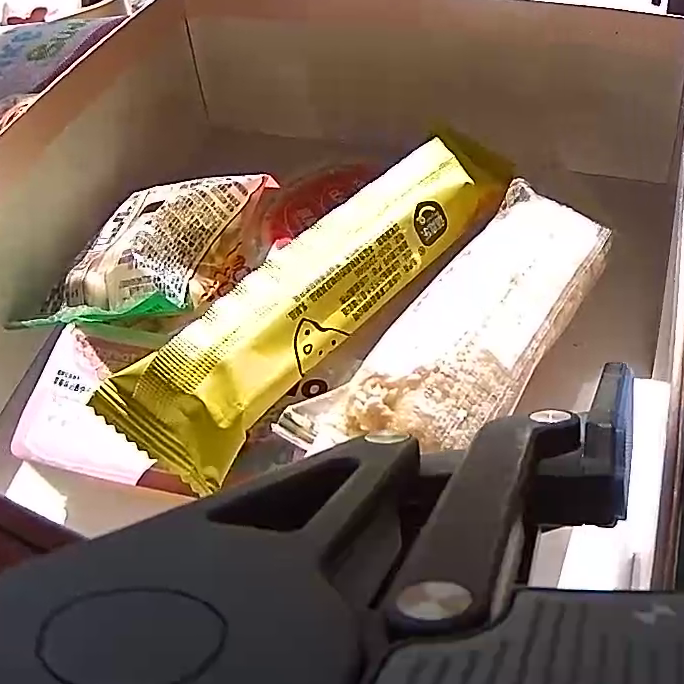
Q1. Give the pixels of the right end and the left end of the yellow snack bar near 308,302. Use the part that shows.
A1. 491,150 and 136,461

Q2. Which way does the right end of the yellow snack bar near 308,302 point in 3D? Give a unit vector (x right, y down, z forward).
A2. [0.63, -0.59, 0.50]

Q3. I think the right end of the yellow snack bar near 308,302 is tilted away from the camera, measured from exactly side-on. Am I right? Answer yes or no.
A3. Yes

